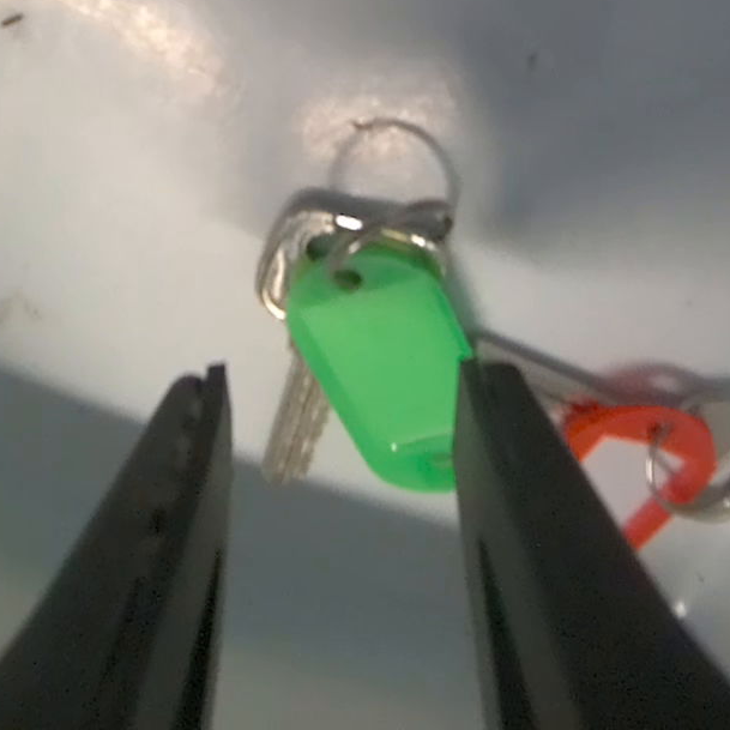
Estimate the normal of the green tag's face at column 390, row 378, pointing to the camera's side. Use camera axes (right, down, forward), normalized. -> (0.01, 0.66, -0.75)
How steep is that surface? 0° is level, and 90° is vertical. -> 7°
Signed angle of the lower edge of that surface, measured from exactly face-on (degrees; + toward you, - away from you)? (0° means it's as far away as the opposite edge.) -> -42
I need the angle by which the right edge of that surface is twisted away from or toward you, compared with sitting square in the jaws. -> 2° toward
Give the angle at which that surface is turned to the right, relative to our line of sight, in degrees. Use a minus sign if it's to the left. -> 2
